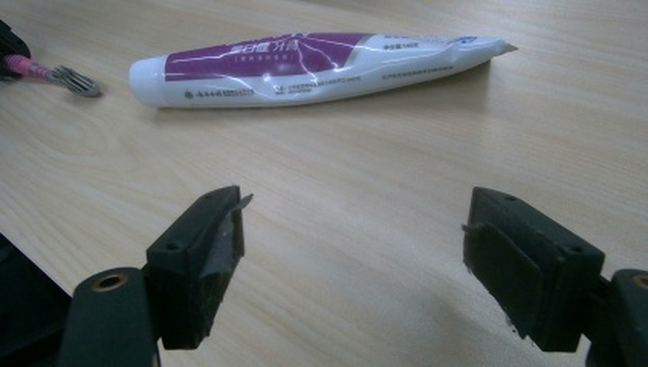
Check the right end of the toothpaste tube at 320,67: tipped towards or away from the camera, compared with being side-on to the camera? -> Towards.
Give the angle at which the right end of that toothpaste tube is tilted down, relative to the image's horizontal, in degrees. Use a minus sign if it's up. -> -6
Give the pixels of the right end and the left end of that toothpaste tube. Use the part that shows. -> 514,49 and 130,87
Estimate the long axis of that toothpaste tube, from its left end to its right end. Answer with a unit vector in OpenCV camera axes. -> [0.98, -0.02, -0.21]
